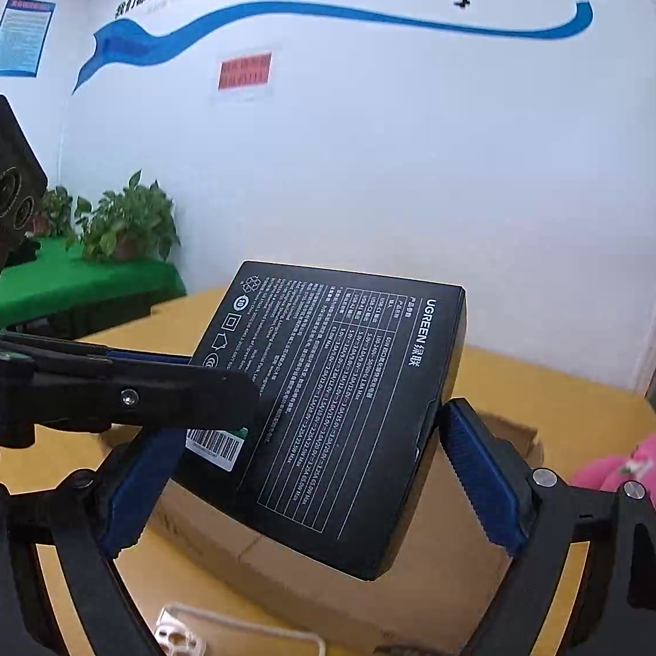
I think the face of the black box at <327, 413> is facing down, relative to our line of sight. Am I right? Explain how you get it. Normal (right, down, forward): (-0.27, -0.43, -0.86)
Result: no
